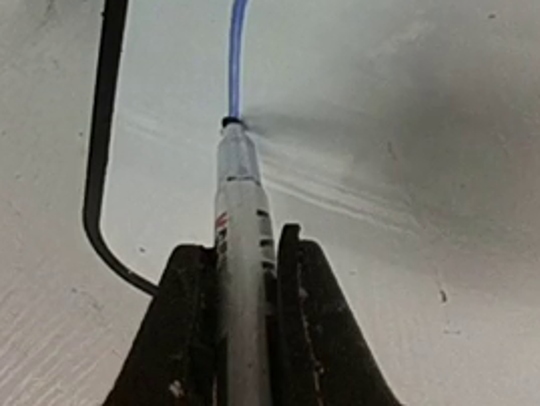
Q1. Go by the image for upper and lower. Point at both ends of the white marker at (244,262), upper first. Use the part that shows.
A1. (239,119) and (248,405)

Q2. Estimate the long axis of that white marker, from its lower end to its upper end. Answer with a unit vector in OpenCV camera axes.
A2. (-0.05, -0.51, 0.86)

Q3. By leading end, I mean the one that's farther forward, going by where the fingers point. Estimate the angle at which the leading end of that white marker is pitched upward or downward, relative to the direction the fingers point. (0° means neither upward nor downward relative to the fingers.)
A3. 18 degrees down

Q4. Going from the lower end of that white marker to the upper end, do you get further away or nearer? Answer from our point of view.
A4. Further away

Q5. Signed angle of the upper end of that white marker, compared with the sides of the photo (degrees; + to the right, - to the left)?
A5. -2

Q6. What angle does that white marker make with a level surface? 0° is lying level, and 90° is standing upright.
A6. 45 degrees

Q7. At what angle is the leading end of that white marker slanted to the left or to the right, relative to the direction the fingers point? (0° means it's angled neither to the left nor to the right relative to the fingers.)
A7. 1 degree left

